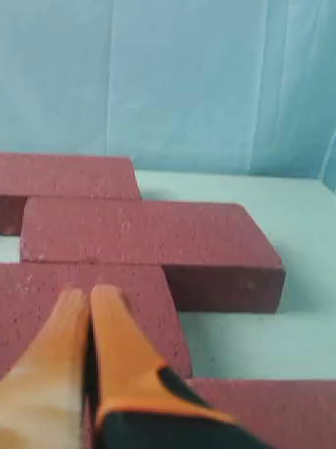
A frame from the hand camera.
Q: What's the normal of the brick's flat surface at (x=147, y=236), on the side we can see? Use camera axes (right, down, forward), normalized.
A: (0.14, -0.86, -0.50)
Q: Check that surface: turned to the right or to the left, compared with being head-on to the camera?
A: to the right
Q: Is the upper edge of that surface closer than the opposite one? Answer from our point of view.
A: nope
